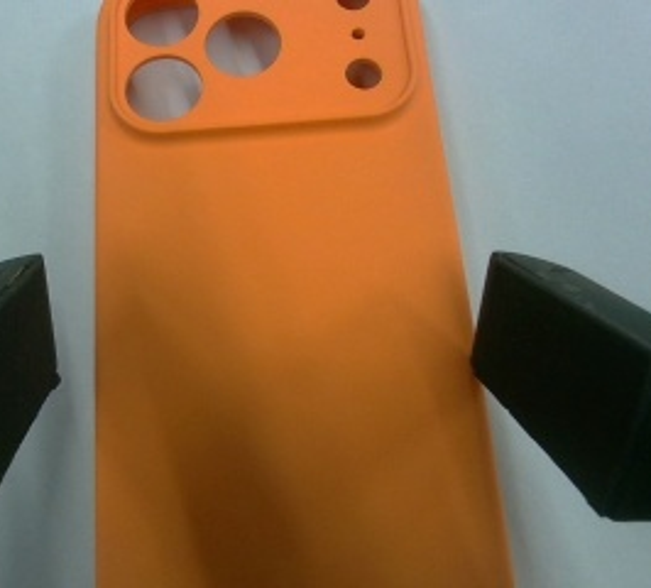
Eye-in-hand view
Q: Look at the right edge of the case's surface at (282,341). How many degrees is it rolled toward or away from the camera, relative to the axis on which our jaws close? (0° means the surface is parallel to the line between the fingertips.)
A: 3° toward
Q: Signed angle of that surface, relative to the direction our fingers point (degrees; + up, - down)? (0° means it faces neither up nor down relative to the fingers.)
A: 31
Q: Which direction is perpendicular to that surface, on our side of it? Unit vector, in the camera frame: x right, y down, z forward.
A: (0.13, -0.22, -0.97)
